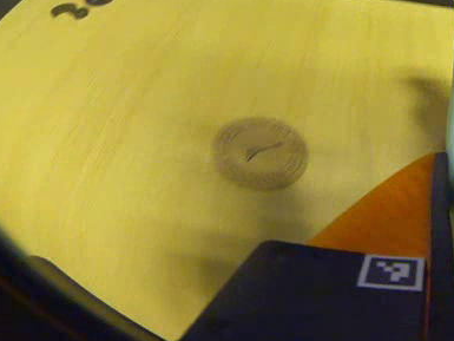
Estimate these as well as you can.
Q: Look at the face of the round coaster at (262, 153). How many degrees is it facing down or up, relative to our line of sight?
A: 32 deg up.
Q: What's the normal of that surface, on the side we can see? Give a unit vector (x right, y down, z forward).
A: [-0.14, -0.48, -0.86]
